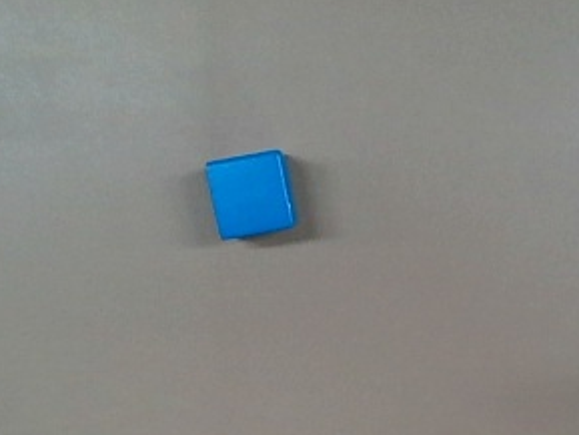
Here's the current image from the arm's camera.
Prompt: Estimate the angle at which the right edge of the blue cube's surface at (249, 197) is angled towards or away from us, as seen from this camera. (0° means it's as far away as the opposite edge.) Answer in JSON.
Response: {"direction": "towards", "degrees": 8}

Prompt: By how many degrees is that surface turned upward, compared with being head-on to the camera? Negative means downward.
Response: 0

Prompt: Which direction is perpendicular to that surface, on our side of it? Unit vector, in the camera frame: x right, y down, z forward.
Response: (-0.10, 0.03, -0.99)

